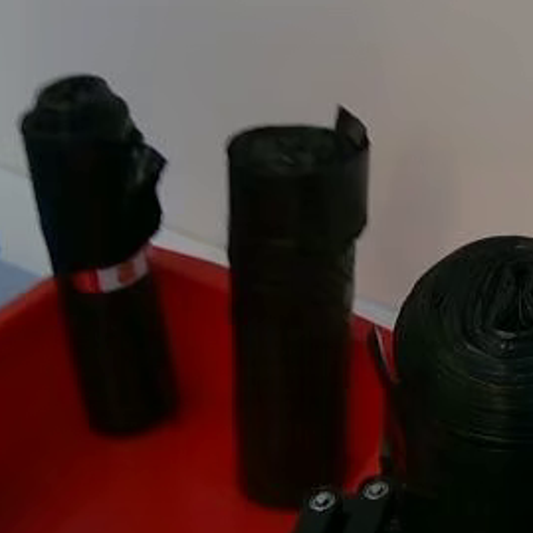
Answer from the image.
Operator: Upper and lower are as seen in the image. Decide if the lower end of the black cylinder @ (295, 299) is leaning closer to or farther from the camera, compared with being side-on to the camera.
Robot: Farther.
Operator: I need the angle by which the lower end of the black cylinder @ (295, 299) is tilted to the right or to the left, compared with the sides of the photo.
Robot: Left by 2 degrees.
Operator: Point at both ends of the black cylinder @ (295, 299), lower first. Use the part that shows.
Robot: (288, 506) and (301, 107)
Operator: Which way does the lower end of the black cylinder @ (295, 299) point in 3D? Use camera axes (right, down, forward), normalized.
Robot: (0.00, 0.83, 0.56)
